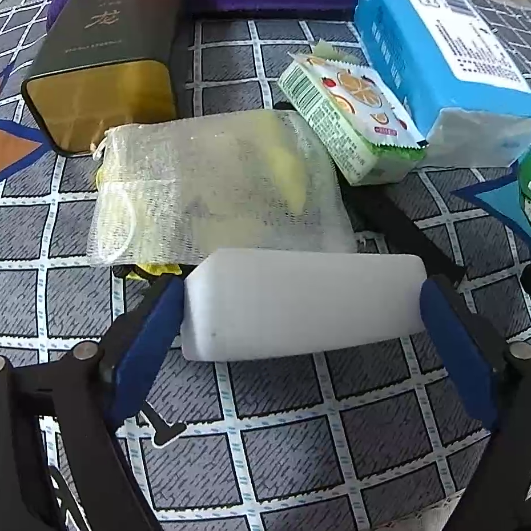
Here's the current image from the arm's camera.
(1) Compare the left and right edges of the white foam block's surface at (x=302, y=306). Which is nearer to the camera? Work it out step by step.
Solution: Normal (right, down, forward): x=0.22, y=-0.06, z=-0.97
Result: Left.
